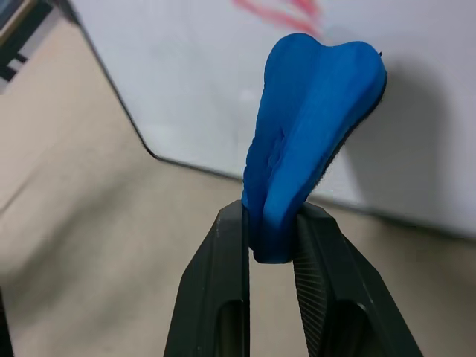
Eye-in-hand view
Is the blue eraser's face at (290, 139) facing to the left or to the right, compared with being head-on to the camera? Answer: Left
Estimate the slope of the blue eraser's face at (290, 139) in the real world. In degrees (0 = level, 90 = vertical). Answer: 24°
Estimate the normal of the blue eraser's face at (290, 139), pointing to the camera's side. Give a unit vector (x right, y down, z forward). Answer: (-0.37, -0.03, -0.93)
